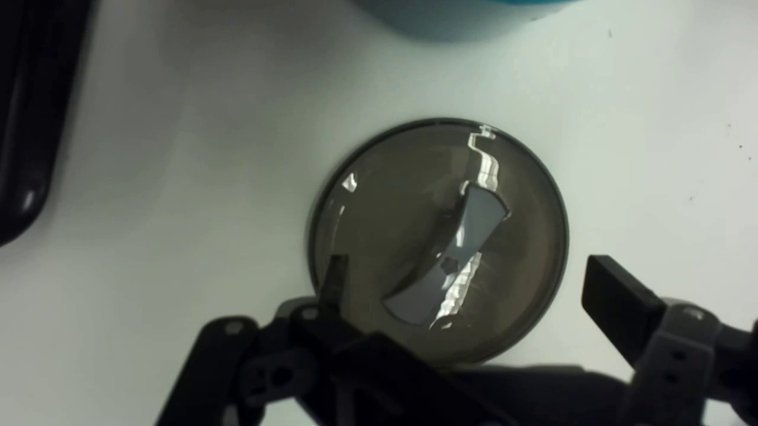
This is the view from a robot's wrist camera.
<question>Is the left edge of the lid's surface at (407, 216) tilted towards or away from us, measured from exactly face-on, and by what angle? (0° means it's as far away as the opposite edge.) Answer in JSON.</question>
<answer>{"direction": "towards", "degrees": 9}</answer>
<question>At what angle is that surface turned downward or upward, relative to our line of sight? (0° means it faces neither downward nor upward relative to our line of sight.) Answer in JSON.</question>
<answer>{"direction": "down", "degrees": 13}</answer>
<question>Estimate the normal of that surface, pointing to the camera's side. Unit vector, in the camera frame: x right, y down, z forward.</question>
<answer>x=0.08, y=0.22, z=-0.97</answer>
